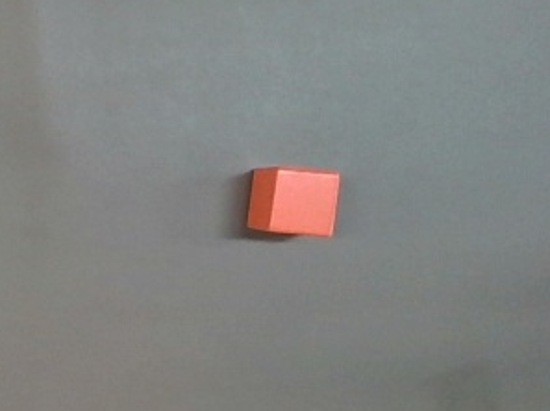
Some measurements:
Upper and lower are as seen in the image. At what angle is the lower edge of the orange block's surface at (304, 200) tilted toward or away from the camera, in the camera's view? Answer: 1 degree toward the camera
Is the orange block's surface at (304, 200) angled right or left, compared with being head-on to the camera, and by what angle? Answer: 25 degrees right
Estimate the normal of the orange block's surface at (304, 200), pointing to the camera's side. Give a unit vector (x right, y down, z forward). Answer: x=0.40, y=-0.01, z=-0.92
